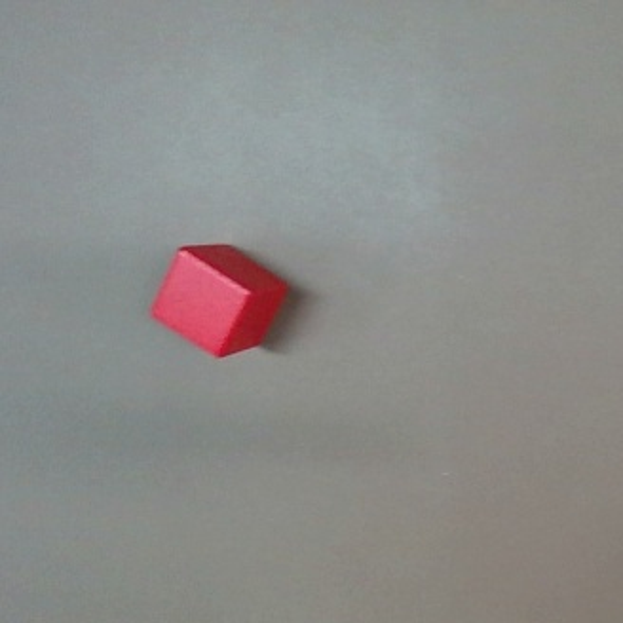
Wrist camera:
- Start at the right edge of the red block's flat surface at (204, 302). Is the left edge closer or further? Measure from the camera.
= Further
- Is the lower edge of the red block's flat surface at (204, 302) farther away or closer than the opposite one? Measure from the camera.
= Farther away
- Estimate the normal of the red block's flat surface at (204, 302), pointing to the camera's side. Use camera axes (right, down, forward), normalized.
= [-0.41, 0.13, -0.90]
